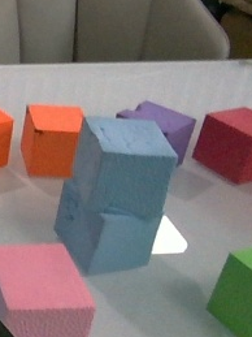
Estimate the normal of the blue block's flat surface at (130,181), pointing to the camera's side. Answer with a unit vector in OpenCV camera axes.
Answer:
[0.23, 0.54, -0.81]
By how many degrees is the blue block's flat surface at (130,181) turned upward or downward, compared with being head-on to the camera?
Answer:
Down by 35 degrees
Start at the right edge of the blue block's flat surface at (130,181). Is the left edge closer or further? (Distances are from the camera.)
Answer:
Closer
